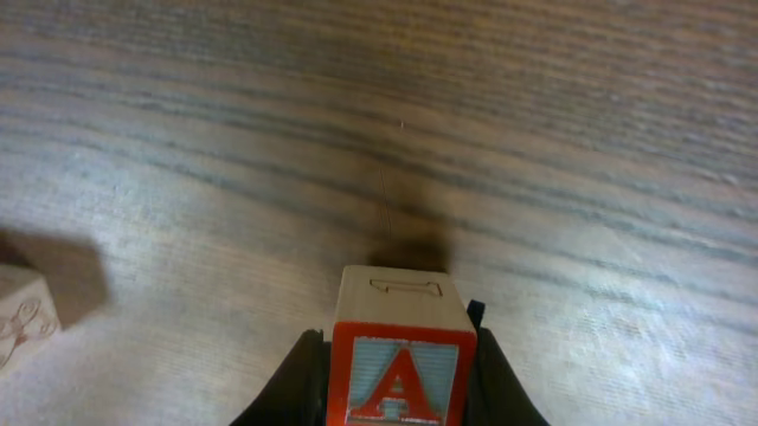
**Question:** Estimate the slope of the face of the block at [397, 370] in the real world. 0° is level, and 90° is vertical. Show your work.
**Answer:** Normal (right, down, forward): (-0.02, 0.15, -0.99)
Up: (-0.16, 0.42, -0.89)
Result: 18°

